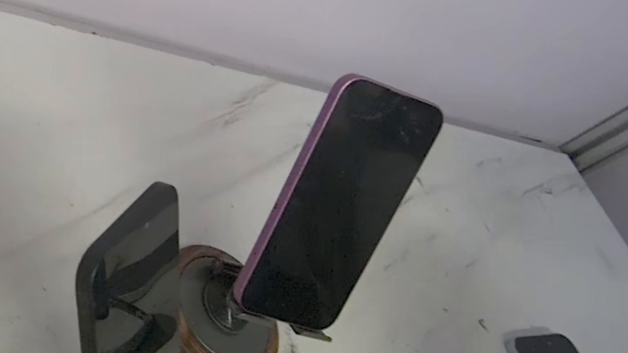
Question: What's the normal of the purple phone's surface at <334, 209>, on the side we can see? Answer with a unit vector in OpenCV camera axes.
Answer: (0.52, 0.41, -0.75)

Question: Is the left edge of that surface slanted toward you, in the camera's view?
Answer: yep

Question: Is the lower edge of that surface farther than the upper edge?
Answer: yep

